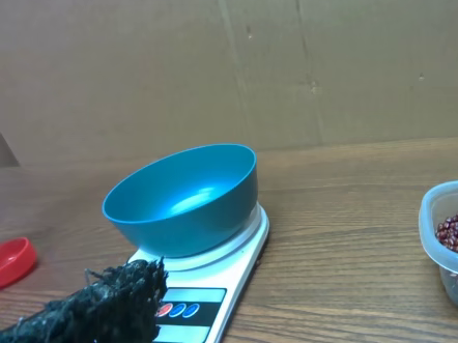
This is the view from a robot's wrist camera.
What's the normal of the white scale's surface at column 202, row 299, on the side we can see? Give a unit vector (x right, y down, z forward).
x=-0.30, y=-0.82, z=-0.49
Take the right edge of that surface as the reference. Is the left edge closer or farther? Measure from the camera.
Farther.
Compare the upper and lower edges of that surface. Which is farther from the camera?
Upper.
